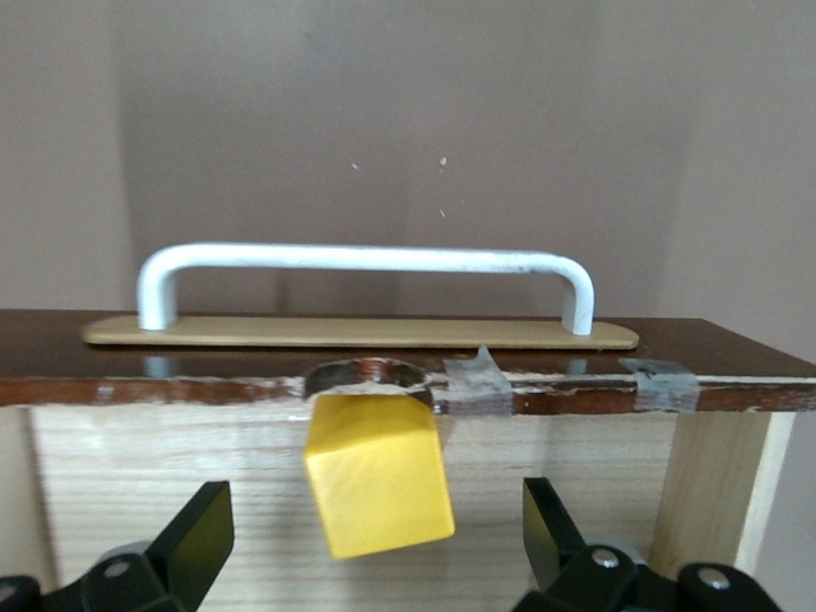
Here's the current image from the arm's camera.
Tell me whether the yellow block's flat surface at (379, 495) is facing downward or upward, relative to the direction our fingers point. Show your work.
Normal (right, down, forward): x=0.03, y=0.25, z=-0.97
Fingers: x=0.00, y=-0.11, z=0.99
Result: down
